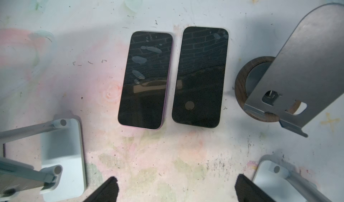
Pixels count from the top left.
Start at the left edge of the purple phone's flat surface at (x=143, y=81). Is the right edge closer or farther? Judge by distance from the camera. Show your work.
Normal (right, down, forward): [-0.10, -0.19, -0.98]
Result: Closer
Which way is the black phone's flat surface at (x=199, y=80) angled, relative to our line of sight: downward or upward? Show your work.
Normal (right, down, forward): [-0.13, -0.19, -0.97]
Result: Up
